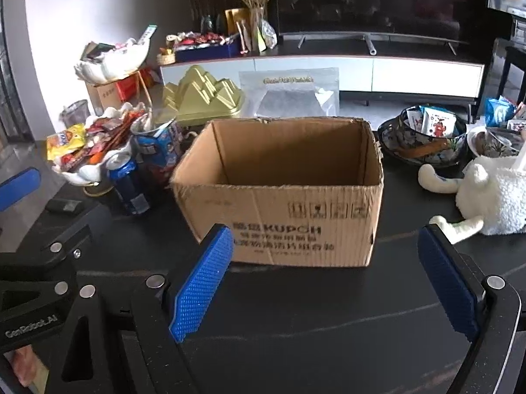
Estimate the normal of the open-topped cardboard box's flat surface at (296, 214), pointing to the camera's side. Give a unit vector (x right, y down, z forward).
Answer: (-0.20, 0.70, -0.69)
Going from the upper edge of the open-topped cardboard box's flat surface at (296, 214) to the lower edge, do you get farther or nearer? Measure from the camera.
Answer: Farther.
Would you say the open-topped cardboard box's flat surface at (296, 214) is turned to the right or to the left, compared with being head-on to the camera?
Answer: Left.
